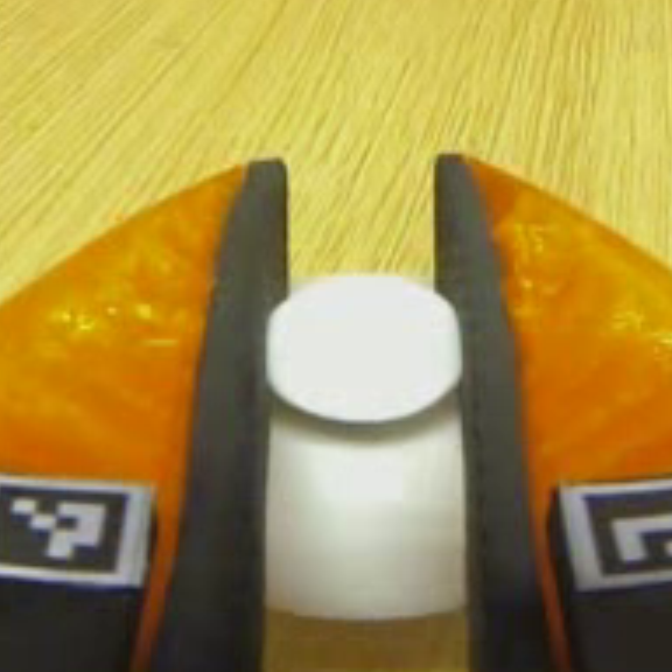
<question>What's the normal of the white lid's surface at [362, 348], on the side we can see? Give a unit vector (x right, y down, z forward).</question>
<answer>[-0.03, -0.64, -0.77]</answer>
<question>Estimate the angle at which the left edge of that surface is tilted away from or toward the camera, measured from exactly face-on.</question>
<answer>away from the camera by 2°</answer>
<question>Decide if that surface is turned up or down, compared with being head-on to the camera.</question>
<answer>up</answer>
